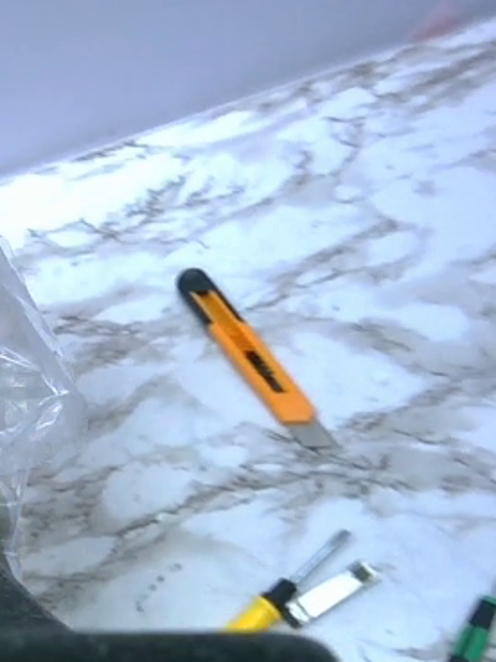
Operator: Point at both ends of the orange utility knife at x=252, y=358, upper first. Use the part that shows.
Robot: x=183, y=271 and x=325, y=450
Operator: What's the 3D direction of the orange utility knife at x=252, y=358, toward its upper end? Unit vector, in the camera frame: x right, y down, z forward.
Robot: x=-0.54, y=-0.70, z=0.46
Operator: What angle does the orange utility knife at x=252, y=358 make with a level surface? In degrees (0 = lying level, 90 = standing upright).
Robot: 4 degrees
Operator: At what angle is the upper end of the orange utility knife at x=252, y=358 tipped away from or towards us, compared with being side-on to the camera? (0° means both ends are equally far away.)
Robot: away by 26 degrees
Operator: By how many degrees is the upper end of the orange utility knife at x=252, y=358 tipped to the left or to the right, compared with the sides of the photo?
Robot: left by 39 degrees
